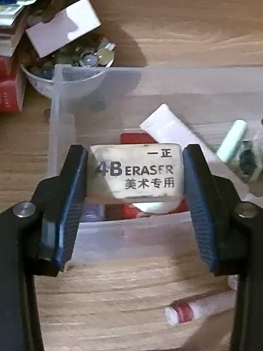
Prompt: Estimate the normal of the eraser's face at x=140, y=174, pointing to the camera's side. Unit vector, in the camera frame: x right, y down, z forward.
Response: x=0.03, y=-0.27, z=-0.96

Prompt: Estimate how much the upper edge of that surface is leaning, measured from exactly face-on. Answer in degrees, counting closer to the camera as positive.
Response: -16

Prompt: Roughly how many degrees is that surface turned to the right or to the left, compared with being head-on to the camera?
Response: to the right by 3 deg

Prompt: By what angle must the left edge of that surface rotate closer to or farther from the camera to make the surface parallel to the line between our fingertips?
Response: turn it farther from the camera by 2 deg

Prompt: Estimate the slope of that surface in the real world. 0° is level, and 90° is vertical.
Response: 22 deg

